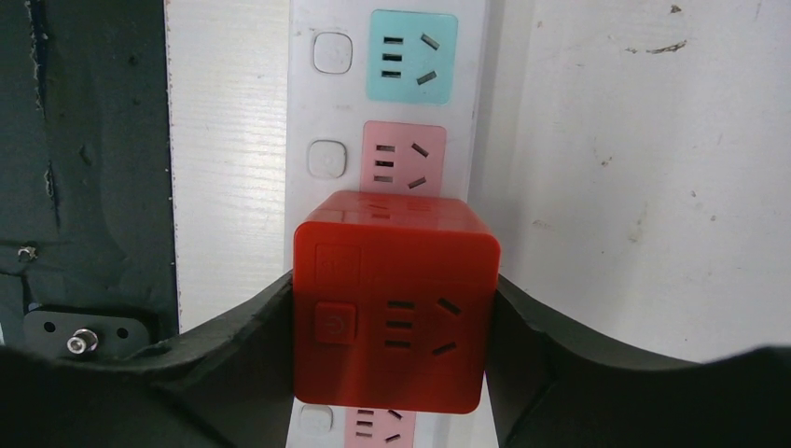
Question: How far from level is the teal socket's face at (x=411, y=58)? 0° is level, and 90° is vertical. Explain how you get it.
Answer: Normal (right, down, forward): (-0.01, 0.21, -0.98)
Up: (-0.03, 0.21, -0.98)
Result: 1°

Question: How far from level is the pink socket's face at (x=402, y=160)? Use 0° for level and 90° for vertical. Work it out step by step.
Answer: Normal (right, down, forward): (-0.02, 0.20, -0.98)
Up: (-0.03, 0.21, -0.98)
Result: 1°

